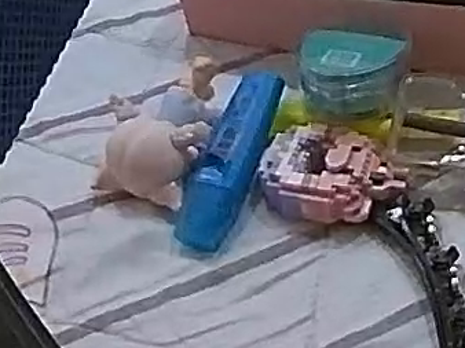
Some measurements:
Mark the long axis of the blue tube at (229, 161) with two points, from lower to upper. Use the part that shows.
(192, 250) and (267, 71)
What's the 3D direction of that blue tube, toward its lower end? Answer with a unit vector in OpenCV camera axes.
x=-0.35, y=0.84, z=-0.42
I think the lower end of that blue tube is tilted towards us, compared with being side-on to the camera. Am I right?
Yes
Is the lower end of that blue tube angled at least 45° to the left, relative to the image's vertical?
No
